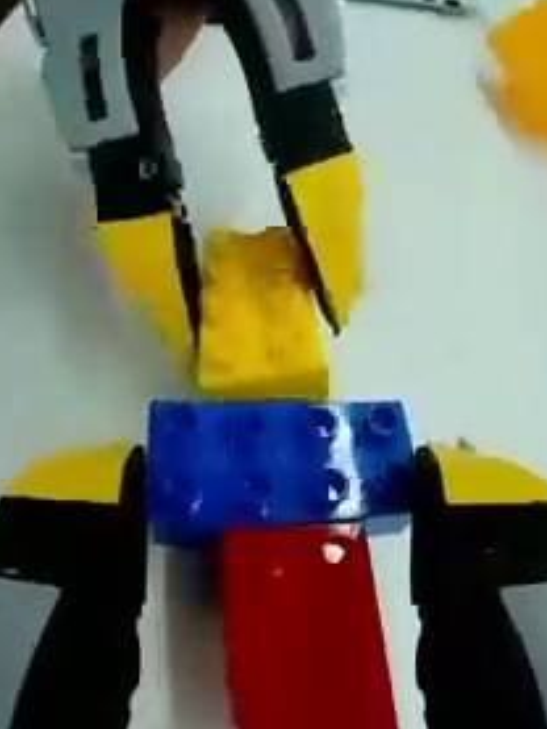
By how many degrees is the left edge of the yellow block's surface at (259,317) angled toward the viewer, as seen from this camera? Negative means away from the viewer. -6
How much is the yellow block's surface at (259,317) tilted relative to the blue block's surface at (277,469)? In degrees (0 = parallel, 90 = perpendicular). 8°
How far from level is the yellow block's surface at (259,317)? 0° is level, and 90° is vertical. 12°
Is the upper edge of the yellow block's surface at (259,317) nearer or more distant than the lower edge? More distant
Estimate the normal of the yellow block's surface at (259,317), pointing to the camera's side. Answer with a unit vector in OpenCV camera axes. (-0.07, -0.52, -0.85)
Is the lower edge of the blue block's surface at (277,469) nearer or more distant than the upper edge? Nearer
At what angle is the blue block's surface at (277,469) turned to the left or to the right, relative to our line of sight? To the right by 4°
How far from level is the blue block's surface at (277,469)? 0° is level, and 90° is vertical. 5°
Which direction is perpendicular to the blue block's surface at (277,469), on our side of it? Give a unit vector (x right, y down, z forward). (0.06, -0.50, -0.86)
